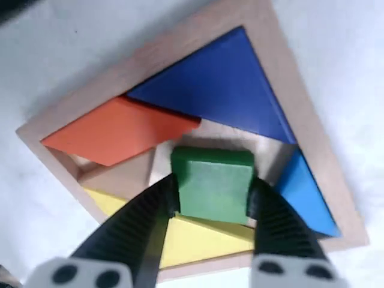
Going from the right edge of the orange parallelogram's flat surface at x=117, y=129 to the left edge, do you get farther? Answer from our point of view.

yes

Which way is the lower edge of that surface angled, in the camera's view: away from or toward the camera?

away

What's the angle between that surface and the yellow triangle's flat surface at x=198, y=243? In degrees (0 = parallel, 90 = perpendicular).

3 degrees

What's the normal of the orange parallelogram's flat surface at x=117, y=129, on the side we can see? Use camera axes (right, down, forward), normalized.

x=-0.19, y=0.61, z=-0.77

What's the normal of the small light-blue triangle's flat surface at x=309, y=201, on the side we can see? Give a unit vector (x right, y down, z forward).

x=-0.27, y=0.57, z=-0.78

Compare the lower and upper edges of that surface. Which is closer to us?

upper

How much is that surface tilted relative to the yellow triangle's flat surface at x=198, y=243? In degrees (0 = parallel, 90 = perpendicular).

2 degrees

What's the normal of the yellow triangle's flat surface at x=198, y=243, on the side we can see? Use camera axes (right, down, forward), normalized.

x=-0.23, y=0.58, z=-0.78

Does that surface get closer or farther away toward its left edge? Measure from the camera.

farther away

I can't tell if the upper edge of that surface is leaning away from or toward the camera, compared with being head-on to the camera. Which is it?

toward

